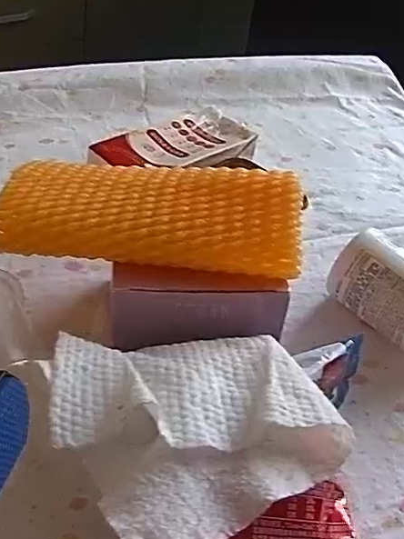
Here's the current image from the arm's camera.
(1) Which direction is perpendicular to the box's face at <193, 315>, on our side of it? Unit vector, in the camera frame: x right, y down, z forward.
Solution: (0.10, 0.57, -0.81)
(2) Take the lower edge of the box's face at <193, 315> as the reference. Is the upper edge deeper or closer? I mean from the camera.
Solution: Closer.
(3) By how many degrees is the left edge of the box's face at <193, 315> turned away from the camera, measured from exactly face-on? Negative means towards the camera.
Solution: -6
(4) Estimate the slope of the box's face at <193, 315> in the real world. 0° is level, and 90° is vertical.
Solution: 80 degrees.
